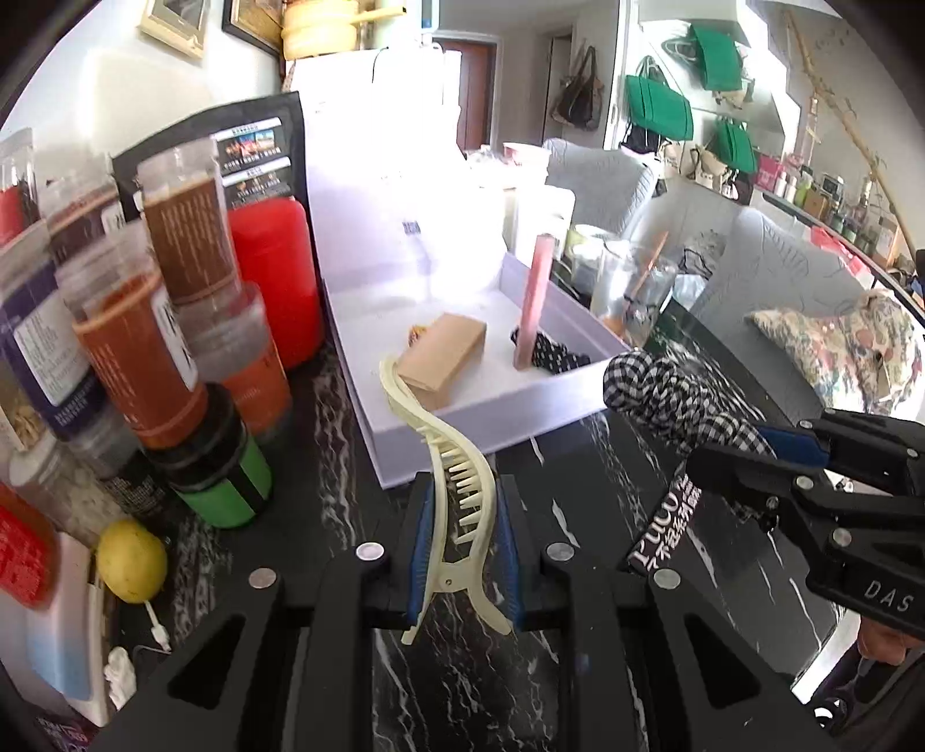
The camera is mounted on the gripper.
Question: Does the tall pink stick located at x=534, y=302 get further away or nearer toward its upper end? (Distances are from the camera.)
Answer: nearer

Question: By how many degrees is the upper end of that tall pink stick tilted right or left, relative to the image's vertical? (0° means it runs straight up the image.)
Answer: right by 12 deg

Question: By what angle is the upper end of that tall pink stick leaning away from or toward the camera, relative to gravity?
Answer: 0 deg

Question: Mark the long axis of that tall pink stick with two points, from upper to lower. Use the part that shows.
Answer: x=547, y=234 and x=519, y=370

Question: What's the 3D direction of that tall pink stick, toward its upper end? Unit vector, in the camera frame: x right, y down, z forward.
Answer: x=0.06, y=-0.74, z=-0.67

